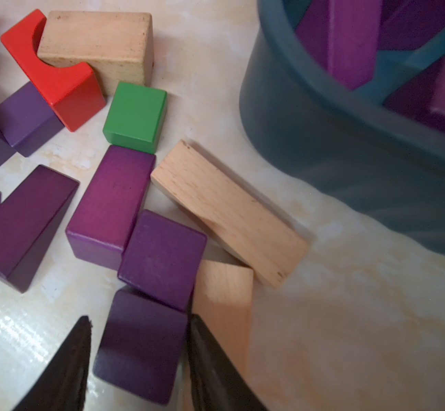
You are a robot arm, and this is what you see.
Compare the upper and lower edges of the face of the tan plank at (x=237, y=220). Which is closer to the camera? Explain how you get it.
Normal (right, down, forward): [0.22, -0.20, -0.95]
Result: The lower edge
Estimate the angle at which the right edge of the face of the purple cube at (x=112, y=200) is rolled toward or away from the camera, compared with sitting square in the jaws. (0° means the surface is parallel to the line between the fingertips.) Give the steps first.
Normal (right, down, forward): [0.29, -0.56, -0.78]
Line between the fingertips: [0.94, 0.00, 0.35]
Result: 0°
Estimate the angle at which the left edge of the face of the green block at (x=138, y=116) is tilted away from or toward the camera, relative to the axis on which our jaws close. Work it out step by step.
Normal (right, down, forward): [0.23, -0.20, -0.95]
Line between the fingertips: [0.94, 0.00, 0.35]
Result: Away from the camera by 7°
